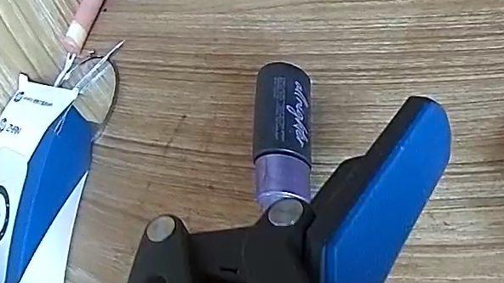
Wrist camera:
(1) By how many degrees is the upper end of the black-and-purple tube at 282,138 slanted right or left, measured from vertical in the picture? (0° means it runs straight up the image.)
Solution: 1° right
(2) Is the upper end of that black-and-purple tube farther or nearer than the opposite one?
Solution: farther
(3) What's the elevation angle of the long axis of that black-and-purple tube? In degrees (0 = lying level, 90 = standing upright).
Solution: 4°
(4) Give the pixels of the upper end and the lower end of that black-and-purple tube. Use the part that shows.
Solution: 286,62 and 283,214
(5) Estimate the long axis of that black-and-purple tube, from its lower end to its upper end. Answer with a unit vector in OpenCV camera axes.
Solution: (0.11, -0.88, 0.46)
